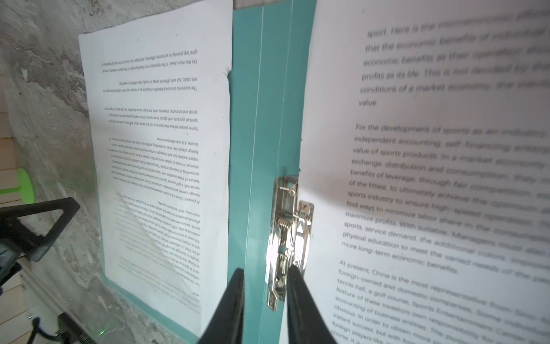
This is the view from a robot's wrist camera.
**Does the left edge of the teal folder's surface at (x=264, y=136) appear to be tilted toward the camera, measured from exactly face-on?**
Nope

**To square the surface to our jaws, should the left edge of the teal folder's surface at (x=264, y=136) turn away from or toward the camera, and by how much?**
Turn it toward the camera by 25 degrees

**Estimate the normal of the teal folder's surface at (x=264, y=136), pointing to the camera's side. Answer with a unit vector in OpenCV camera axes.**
[-0.35, 0.17, -0.92]

